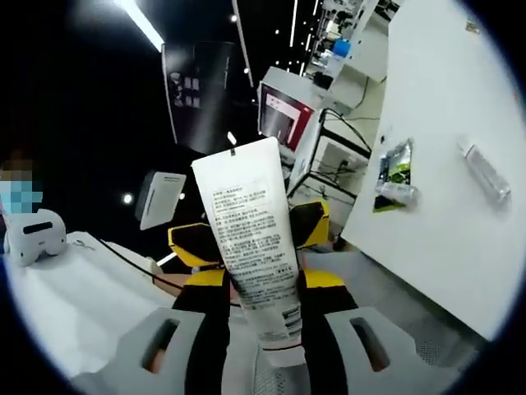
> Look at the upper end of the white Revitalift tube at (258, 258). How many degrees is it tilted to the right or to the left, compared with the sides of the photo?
14° to the left
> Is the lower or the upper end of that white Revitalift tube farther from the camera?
The lower end
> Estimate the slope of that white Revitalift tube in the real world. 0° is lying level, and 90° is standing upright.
35°
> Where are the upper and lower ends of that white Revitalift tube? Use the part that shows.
(234, 144) and (288, 367)
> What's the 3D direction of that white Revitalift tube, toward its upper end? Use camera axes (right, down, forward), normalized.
[-0.19, -0.97, -0.11]
